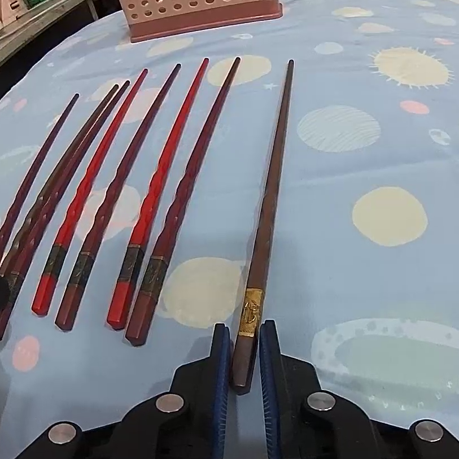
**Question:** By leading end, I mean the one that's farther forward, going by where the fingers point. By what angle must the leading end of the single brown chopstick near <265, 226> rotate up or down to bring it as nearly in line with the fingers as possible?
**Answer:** Turn it down by 41 degrees

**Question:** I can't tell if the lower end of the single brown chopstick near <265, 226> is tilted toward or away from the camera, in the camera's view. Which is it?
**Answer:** Toward

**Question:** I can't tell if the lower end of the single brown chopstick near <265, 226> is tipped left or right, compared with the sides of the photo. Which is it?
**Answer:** Left

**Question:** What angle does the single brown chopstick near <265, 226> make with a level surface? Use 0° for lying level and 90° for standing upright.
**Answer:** 1 degree

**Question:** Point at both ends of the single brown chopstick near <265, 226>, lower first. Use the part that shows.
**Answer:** <238, 393> and <290, 59>

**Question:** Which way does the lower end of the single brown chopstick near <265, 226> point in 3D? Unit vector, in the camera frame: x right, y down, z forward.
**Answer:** x=-0.18, y=0.79, z=-0.59

